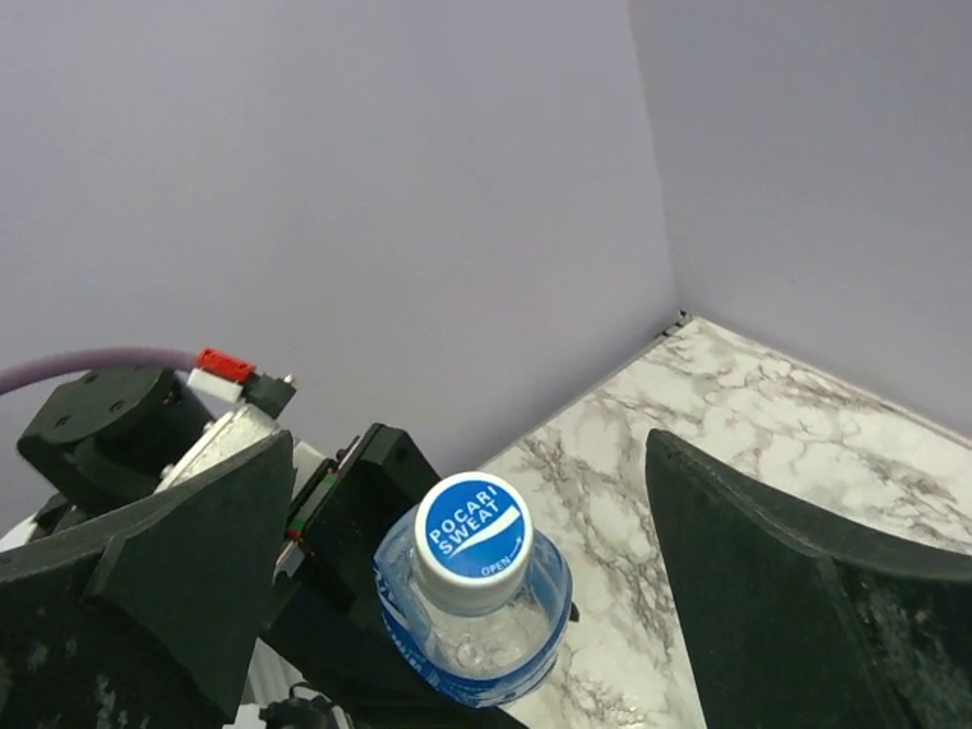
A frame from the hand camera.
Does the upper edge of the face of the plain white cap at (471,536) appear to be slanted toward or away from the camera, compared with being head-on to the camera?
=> Away.
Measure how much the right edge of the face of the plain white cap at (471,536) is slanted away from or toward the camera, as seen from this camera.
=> 4° away.
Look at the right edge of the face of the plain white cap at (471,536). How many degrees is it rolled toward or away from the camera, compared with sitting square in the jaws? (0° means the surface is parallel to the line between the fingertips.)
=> 6° away.
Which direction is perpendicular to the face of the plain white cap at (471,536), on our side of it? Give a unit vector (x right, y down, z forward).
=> [0.08, -0.53, -0.84]
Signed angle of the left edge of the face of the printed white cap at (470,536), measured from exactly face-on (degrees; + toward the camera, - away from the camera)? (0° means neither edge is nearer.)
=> 4
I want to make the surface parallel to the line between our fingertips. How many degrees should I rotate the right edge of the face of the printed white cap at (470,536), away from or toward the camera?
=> Turn it 6° toward the camera.
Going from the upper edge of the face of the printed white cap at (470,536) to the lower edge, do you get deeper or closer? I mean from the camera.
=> Closer.
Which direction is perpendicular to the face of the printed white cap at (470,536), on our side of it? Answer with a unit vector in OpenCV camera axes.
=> [0.09, -0.53, -0.84]
